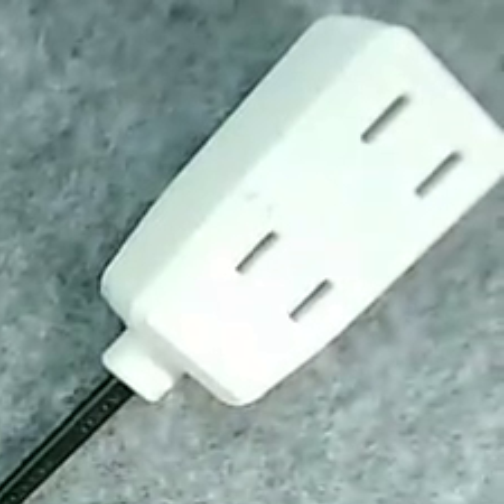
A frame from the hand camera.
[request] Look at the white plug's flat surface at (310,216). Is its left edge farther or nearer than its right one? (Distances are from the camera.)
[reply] nearer
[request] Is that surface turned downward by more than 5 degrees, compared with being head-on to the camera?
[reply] yes
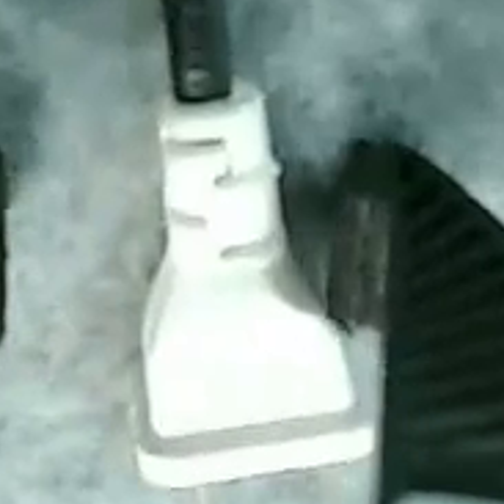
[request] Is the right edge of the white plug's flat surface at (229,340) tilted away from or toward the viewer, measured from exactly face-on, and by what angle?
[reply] away by 6 degrees
